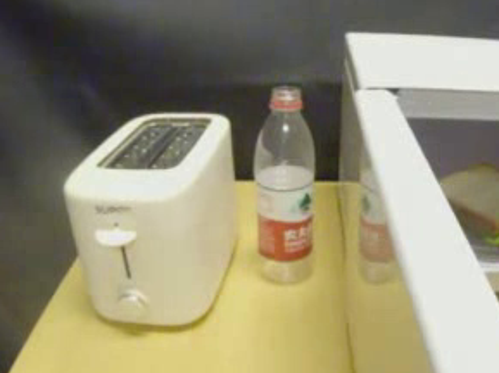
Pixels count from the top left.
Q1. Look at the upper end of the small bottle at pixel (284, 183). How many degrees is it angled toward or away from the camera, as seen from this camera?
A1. 15° toward the camera

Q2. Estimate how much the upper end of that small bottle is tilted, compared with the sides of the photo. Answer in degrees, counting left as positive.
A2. 0

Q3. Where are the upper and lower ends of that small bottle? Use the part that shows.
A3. (286, 85) and (286, 282)

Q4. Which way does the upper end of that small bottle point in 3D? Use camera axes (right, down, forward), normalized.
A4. x=-0.02, y=-0.97, z=-0.25

